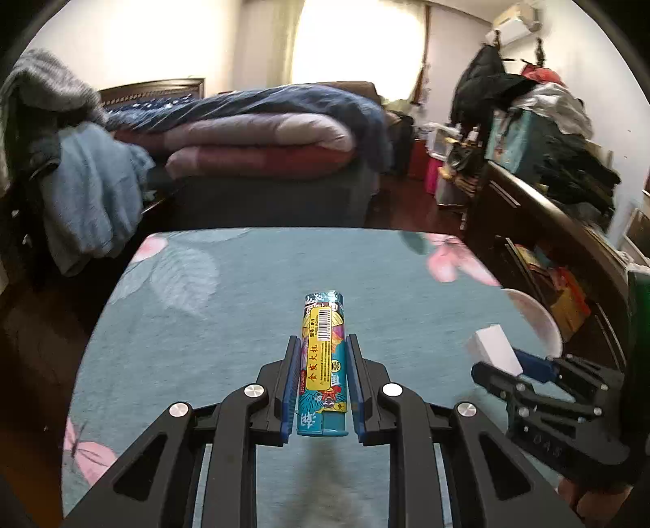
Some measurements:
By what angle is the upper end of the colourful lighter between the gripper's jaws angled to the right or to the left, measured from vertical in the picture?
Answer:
0°.
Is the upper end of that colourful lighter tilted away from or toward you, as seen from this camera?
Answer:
Away.
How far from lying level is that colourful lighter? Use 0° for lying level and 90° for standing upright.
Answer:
5°.
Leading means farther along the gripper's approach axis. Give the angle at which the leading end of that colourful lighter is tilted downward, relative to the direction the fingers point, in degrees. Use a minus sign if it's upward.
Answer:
-30
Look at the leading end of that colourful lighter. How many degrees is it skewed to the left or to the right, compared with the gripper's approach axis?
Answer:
1° right.
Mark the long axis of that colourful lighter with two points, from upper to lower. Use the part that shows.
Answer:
(323, 290) and (322, 436)
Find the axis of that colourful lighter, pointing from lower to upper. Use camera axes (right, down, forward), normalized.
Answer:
[-0.01, -0.67, 0.75]
